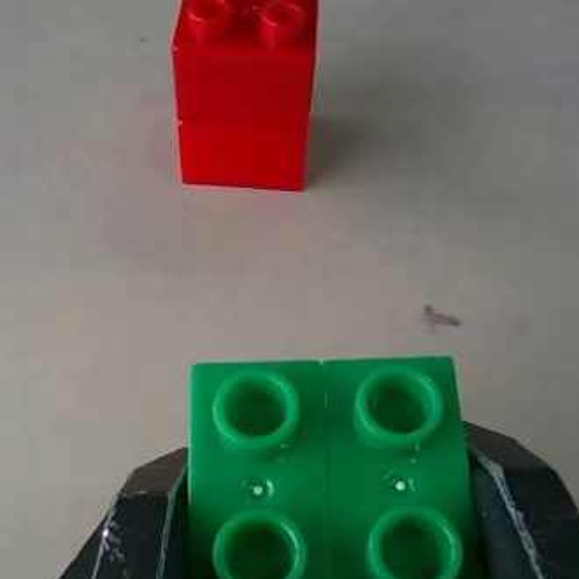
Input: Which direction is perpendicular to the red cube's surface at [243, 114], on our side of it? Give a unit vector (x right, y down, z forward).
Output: [0.02, 0.71, -0.70]
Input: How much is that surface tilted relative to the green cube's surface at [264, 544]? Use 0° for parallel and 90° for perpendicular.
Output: 76°
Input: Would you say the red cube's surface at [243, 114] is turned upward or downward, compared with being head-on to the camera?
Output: Downward
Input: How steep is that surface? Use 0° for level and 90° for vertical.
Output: 84°
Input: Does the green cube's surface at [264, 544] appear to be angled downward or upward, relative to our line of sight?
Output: Upward
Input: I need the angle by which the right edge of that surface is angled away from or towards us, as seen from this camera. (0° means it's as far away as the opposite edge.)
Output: Towards us by 5°
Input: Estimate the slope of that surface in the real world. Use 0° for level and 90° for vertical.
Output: 10°
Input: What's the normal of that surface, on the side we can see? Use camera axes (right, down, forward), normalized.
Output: [-0.05, -0.51, -0.86]
